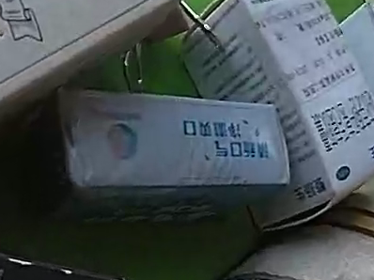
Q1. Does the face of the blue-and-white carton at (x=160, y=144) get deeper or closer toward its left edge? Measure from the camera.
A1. closer

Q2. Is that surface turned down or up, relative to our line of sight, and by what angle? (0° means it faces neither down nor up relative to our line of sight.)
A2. up by 21°

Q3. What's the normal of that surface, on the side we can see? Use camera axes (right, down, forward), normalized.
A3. x=0.56, y=-0.32, z=-0.76

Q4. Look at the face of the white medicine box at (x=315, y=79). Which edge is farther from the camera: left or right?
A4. right

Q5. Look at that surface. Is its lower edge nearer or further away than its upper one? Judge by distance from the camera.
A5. nearer

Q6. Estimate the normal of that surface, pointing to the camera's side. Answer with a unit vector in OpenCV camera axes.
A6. x=0.52, y=-0.35, z=-0.78

